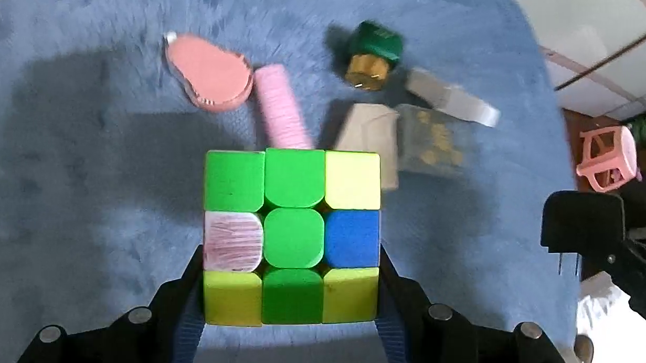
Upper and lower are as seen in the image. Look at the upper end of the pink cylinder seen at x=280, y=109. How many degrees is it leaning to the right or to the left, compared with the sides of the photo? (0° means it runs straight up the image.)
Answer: 17 degrees to the left.
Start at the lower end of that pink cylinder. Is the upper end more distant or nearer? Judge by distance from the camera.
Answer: More distant.
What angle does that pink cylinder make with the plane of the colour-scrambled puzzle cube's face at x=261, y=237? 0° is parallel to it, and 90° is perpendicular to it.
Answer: 5 degrees.
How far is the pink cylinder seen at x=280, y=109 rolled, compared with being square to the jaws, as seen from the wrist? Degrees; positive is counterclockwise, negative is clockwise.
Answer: 18
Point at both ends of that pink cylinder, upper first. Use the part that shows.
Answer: x=266, y=65 and x=294, y=154
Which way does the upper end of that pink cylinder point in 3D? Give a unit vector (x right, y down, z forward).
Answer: (-0.30, -0.95, 0.09)
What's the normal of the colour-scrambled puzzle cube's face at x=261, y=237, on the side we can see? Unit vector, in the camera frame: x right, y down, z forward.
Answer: (0.21, -0.07, -0.97)
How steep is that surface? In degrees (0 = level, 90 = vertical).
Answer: 6 degrees.
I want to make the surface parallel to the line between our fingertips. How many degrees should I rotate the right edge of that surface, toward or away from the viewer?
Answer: Turn it 5 degrees toward the viewer.
